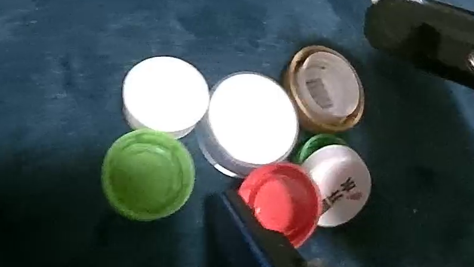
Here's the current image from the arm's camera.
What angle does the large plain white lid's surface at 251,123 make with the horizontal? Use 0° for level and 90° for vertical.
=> 3°.
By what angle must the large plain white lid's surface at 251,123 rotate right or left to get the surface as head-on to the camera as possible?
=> Turn it left by 26°.
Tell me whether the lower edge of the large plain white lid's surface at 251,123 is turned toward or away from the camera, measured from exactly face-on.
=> Toward.
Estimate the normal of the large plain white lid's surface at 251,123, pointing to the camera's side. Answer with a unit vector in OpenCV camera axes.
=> [0.37, -0.34, -0.86]
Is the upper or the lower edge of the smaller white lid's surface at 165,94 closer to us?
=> Lower.
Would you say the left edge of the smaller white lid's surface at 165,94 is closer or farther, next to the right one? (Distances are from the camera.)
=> Closer.
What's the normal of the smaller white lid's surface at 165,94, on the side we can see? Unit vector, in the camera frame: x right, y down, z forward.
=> [0.35, -0.33, -0.88]
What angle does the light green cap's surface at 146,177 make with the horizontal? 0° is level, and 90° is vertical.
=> 3°.
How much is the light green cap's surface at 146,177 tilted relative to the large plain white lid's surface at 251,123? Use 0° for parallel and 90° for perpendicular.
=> 6°.
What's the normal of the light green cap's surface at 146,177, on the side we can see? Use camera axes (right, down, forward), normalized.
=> [0.34, -0.25, -0.91]
